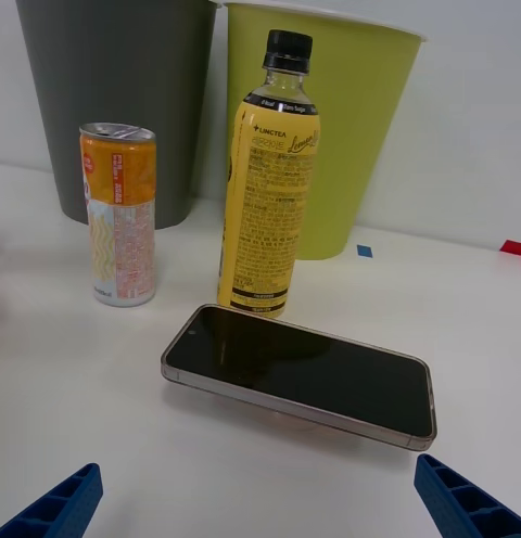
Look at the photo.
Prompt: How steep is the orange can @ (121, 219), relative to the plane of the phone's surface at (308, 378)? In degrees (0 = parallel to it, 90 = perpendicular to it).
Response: 89 degrees.

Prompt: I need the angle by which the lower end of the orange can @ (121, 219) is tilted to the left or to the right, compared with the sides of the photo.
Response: 1 degree to the right.

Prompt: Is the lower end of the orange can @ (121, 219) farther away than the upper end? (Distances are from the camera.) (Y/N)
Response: Y

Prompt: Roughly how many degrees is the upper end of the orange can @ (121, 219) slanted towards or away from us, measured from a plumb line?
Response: 0 degrees.

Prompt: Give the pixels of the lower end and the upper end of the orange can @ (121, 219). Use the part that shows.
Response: (123, 306) and (119, 123)

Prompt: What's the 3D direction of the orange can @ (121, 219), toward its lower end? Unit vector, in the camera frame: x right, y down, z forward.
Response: [-0.15, 0.90, 0.41]

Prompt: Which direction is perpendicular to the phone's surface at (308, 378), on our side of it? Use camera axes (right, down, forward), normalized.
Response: [0.15, -0.89, -0.43]

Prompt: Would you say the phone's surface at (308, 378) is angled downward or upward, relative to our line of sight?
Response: Upward.

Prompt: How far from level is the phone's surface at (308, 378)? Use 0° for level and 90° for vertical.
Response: 1 degree.

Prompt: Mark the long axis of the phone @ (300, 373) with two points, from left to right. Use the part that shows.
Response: (169, 332) and (441, 416)

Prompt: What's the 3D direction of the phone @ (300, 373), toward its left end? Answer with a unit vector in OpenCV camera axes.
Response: [-0.94, -0.25, 0.21]

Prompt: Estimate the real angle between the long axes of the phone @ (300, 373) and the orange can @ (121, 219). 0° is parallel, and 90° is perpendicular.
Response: 90 degrees.

